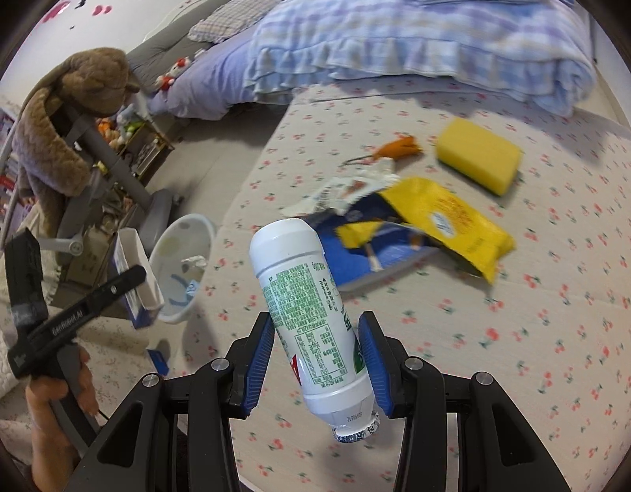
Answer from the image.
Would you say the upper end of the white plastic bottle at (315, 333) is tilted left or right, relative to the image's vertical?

Left

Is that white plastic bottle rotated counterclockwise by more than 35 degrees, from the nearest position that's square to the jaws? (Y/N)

N

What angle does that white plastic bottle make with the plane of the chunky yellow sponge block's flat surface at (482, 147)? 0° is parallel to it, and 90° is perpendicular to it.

14 degrees

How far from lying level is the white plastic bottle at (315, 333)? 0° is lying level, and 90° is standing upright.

16 degrees

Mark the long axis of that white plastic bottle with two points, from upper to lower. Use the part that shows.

(275, 221) and (359, 441)

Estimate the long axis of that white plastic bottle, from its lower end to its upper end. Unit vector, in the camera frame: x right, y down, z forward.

(-0.35, -0.90, 0.26)

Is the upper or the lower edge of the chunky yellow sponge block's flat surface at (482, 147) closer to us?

Lower

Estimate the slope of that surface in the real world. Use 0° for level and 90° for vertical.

3 degrees

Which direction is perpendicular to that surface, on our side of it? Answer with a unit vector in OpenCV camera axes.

(-0.40, -0.36, -0.84)

